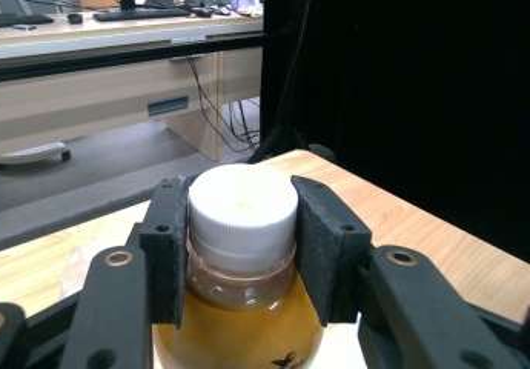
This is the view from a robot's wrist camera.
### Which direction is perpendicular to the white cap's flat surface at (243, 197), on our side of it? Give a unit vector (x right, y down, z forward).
[0.13, -0.81, -0.57]

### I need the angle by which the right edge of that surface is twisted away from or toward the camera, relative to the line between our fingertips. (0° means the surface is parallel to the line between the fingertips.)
1° away from the camera

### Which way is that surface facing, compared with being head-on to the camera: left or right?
Right

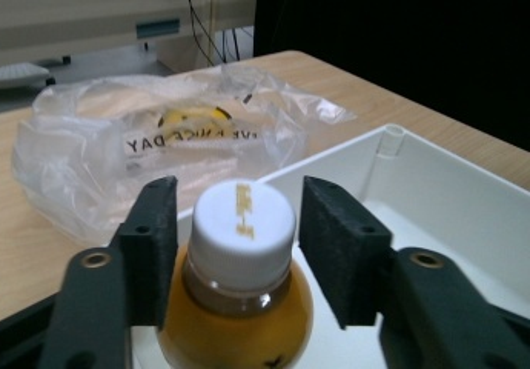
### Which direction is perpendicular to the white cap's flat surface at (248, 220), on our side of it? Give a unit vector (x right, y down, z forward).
[0.18, -0.74, -0.65]

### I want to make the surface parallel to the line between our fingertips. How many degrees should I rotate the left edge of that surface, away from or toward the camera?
Turn it 4° away from the camera

